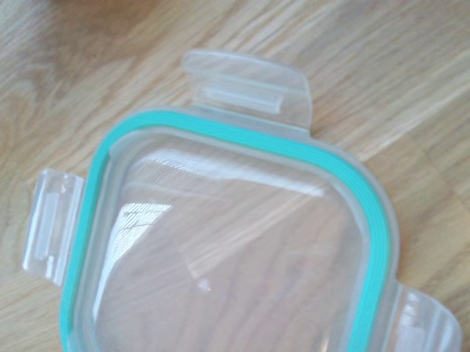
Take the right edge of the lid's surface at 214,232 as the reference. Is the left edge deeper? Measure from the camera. yes
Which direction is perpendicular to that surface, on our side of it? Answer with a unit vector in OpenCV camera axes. x=-0.35, y=-0.02, z=-0.94
